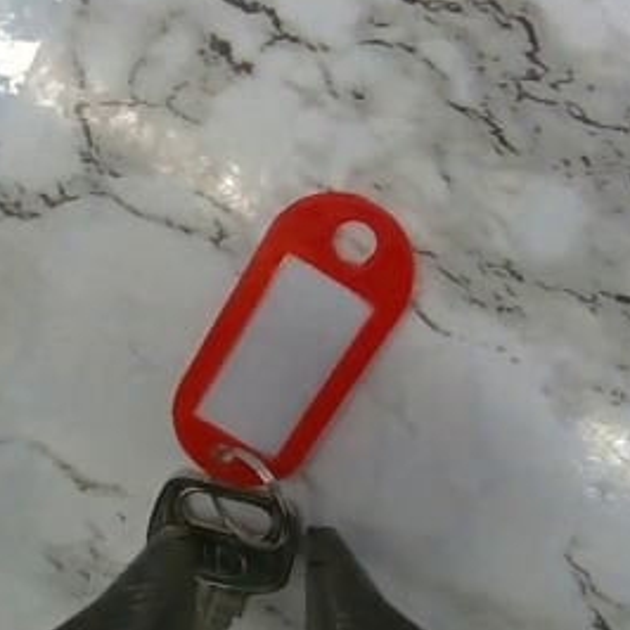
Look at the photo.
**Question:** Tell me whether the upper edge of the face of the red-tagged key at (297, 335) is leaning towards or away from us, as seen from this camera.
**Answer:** Towards us

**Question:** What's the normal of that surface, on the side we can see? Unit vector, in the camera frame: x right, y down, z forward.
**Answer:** [-0.17, 0.32, -0.93]

